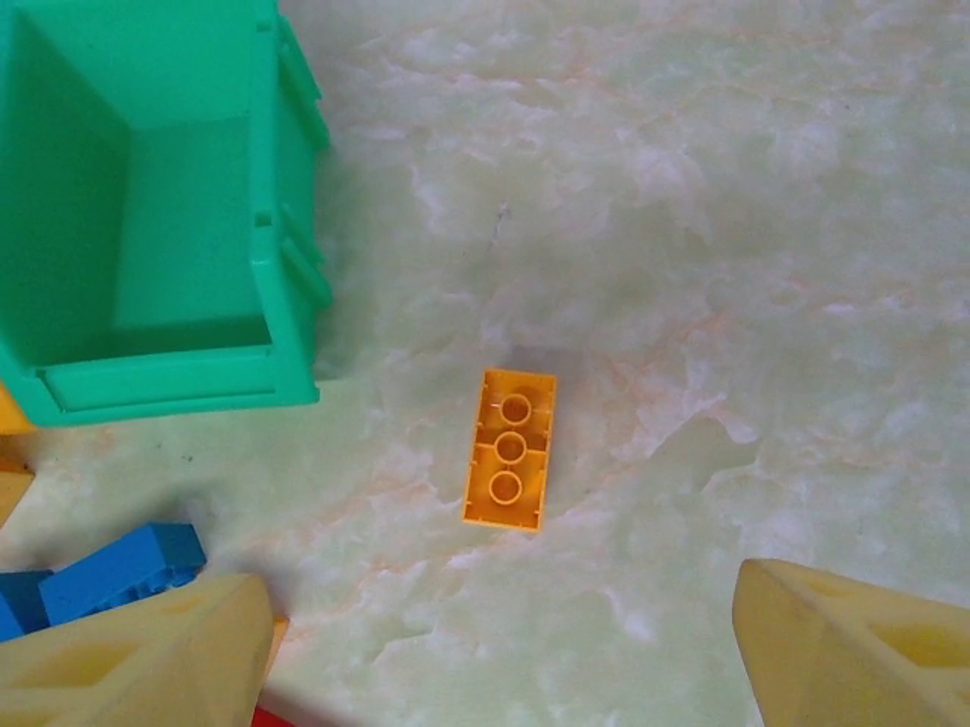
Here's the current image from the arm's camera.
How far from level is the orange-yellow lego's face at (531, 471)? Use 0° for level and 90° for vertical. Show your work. Normal (right, down, forward): [-0.08, -0.30, -0.95]
Up: [-0.06, -0.27, -0.96]
Result: 2 degrees
